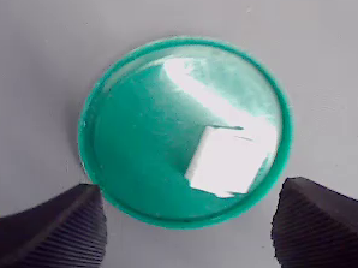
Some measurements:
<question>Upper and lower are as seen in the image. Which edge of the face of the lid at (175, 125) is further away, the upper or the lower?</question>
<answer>the lower edge</answer>
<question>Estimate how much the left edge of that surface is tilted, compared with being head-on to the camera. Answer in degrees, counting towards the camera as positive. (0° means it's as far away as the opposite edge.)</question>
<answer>1</answer>
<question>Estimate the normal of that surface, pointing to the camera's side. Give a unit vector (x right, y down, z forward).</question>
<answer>x=0.03, y=0.27, z=-0.96</answer>
